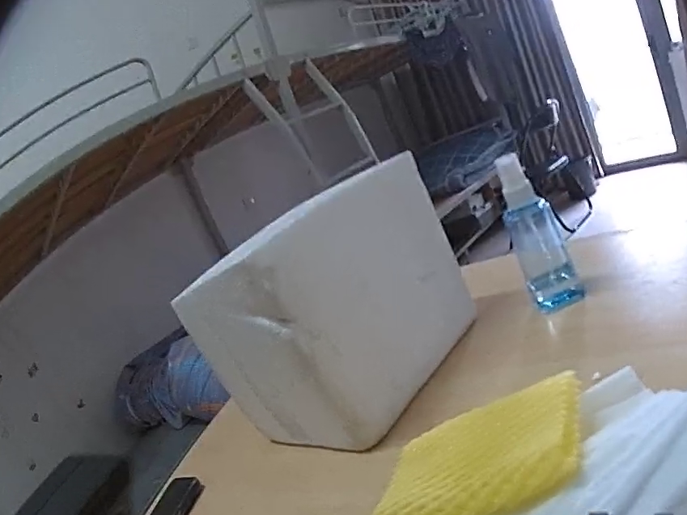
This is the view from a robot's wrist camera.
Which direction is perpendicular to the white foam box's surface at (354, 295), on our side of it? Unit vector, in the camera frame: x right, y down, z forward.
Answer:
x=0.59, y=-0.17, z=-0.79
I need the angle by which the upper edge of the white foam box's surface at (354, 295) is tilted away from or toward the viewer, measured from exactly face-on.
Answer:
9° away
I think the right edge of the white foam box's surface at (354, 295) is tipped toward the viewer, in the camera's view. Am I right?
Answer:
no
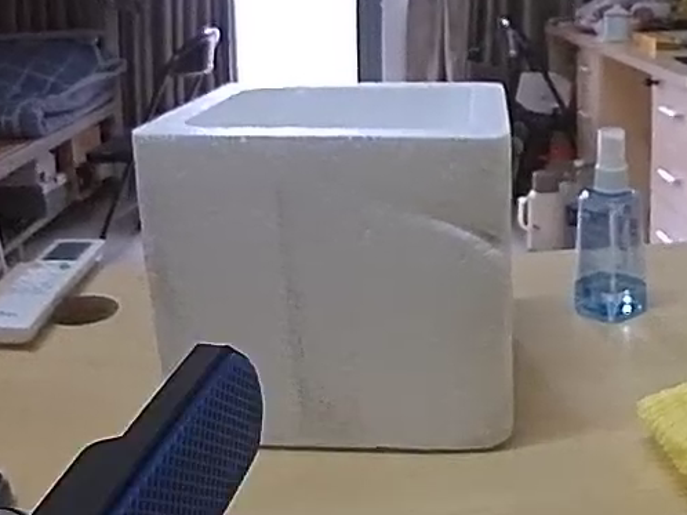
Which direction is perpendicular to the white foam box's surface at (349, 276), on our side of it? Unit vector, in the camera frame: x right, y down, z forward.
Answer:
x=-0.14, y=0.33, z=-0.93
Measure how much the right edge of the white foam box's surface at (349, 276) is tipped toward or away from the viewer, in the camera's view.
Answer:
8° toward
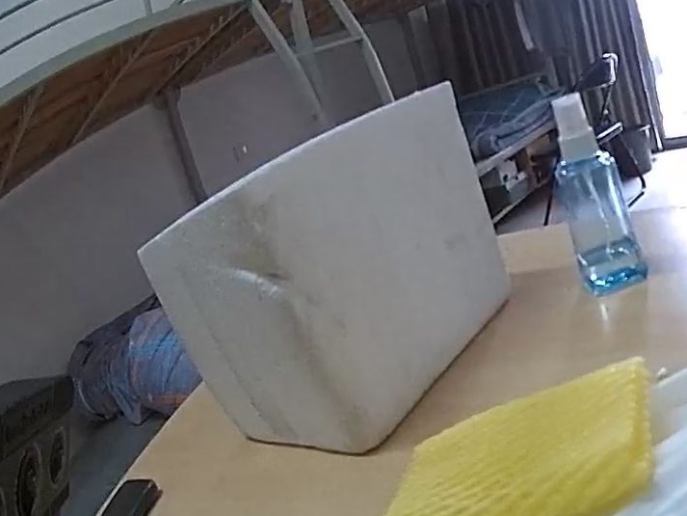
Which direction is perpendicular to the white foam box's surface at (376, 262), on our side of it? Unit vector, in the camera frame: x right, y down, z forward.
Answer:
x=0.60, y=-0.11, z=-0.79
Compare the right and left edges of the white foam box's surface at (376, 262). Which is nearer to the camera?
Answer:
left
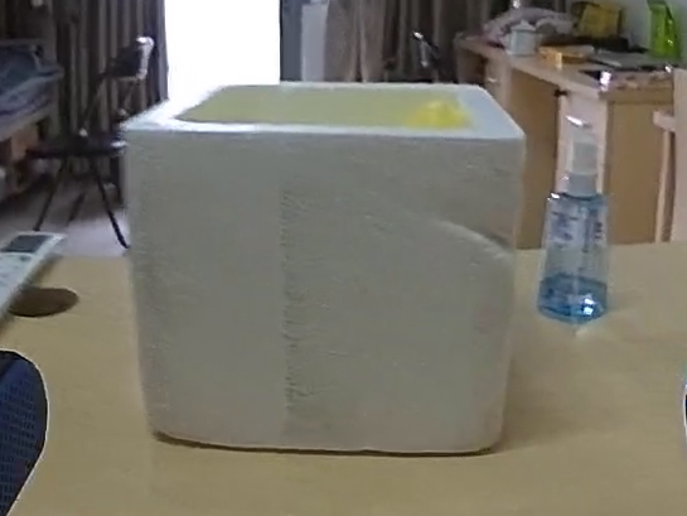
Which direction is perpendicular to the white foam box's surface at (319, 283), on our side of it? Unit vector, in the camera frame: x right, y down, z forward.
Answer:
x=-0.04, y=0.35, z=-0.94
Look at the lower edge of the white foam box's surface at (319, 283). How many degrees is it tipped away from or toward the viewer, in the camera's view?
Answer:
22° away
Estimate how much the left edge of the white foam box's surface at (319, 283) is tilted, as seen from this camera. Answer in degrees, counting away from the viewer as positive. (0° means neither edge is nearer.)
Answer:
4
